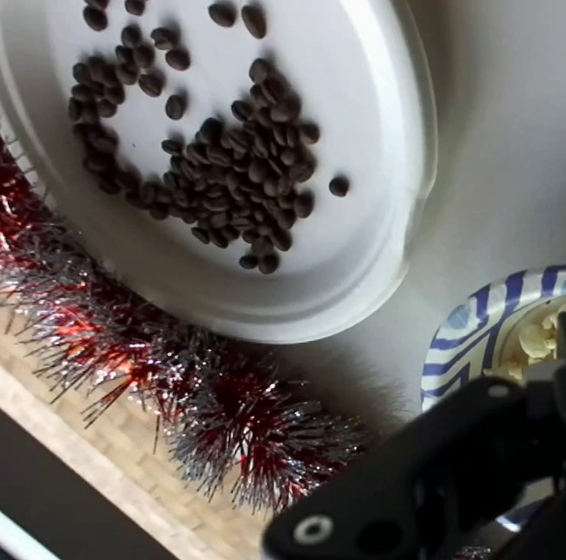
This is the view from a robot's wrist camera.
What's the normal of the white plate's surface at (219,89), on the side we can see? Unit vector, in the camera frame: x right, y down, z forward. [-0.55, 0.45, -0.70]
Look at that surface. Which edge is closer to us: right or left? right
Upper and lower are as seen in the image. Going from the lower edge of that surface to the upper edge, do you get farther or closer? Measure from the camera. closer
